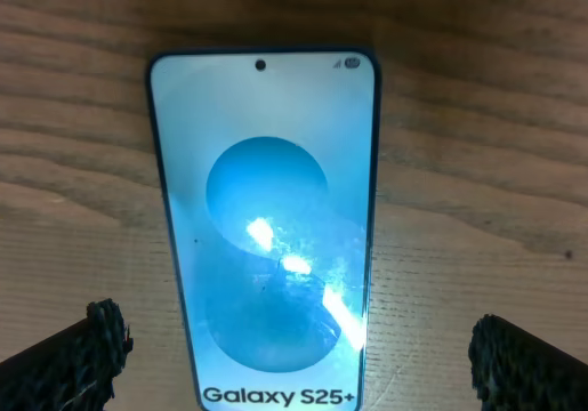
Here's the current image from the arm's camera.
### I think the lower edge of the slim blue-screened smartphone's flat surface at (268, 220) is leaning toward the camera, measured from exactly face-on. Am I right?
no

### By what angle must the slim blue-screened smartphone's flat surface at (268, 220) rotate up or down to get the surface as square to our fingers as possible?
turn it down by 5 deg

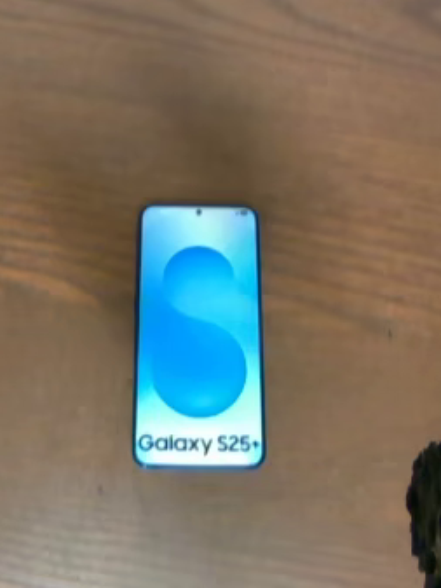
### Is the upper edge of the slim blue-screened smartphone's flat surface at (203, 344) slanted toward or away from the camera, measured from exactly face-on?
away

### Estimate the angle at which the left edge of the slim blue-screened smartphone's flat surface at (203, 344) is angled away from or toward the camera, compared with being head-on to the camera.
toward by 5 deg

